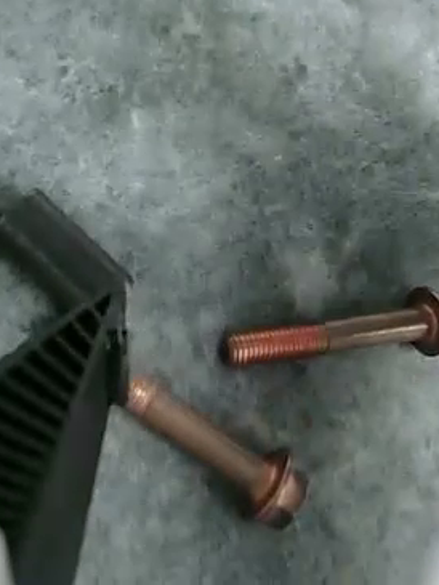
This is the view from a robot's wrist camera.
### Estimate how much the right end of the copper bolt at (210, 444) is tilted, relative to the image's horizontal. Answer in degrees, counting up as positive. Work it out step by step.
Ends: right (301, 504); left (125, 388)
Result: -33

